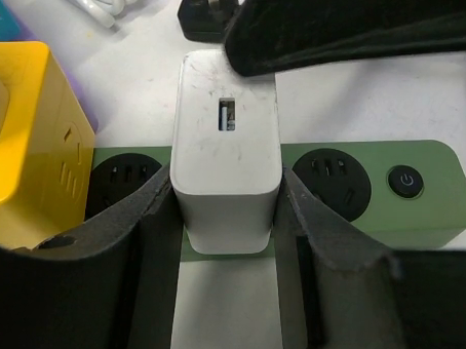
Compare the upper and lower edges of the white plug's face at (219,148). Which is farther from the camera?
upper
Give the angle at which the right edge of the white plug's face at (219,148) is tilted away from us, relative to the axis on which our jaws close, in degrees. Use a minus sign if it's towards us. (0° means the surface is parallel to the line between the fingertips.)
3
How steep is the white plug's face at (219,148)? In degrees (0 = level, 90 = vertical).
2 degrees
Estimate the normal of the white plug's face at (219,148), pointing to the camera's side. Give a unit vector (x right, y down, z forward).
x=0.01, y=-0.45, z=-0.89
